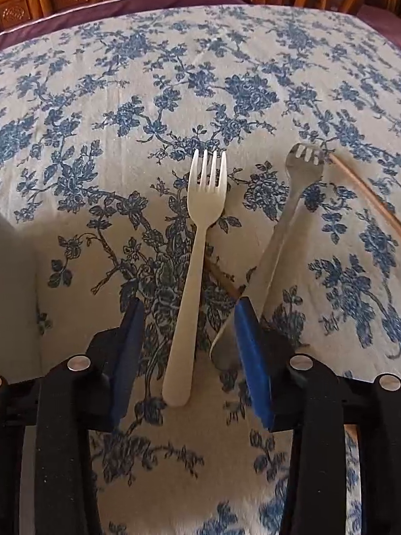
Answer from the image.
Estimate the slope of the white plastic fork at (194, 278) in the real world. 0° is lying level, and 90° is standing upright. 2 degrees
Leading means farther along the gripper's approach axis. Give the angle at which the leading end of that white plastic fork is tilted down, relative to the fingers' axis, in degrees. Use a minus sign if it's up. -43
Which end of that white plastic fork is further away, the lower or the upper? the upper end
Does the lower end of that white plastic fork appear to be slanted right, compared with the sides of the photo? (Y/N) N
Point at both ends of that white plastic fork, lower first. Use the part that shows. (175, 406) and (212, 150)
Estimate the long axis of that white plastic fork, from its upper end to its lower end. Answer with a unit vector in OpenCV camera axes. x=-0.12, y=0.90, z=-0.42
